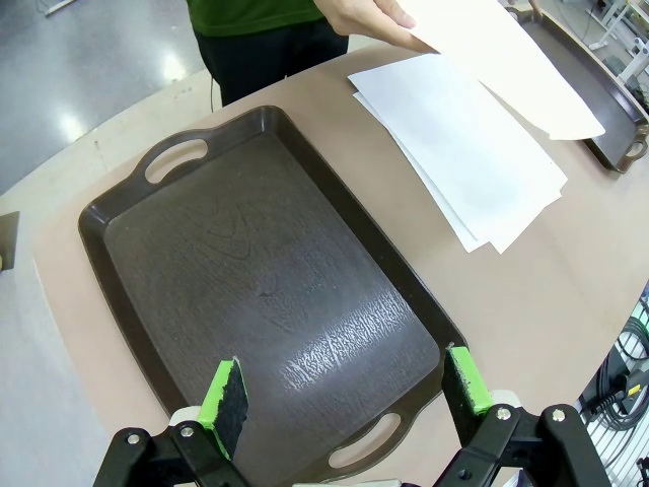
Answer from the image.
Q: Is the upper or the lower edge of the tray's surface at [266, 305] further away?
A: Upper.
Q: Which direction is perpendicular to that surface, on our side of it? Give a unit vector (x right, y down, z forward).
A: x=0.10, y=-0.35, z=-0.93
